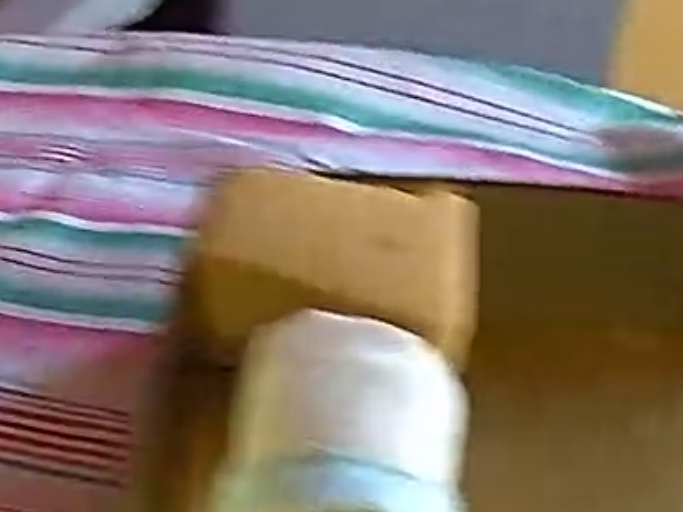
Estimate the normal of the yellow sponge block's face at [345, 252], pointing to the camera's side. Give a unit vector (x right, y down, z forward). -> [0.10, -0.70, -0.71]
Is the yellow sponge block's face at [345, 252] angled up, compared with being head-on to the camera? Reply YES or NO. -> YES
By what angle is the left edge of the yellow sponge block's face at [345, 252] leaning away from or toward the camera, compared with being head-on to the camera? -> 8 degrees toward
